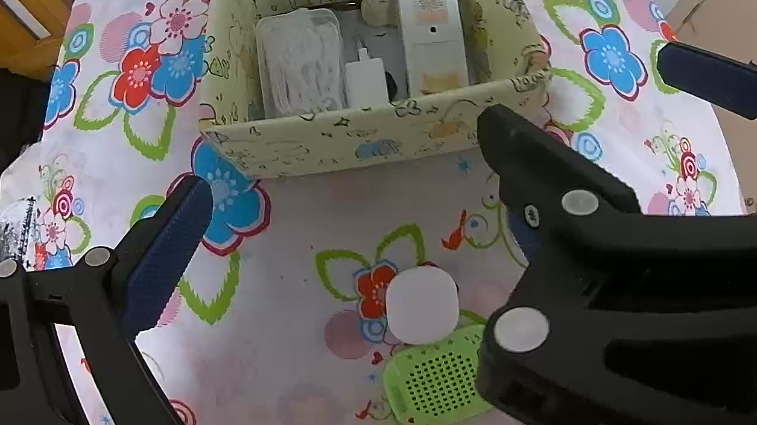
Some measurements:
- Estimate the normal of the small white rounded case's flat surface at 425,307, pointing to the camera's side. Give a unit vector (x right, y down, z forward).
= x=0.03, y=-0.14, z=-0.99
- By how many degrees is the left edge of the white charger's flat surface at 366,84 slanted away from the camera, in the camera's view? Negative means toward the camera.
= 6
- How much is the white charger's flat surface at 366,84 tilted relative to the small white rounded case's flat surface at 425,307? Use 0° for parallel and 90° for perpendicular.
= 13 degrees.
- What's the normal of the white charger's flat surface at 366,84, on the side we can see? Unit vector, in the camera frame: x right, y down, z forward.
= x=-0.06, y=0.06, z=-1.00
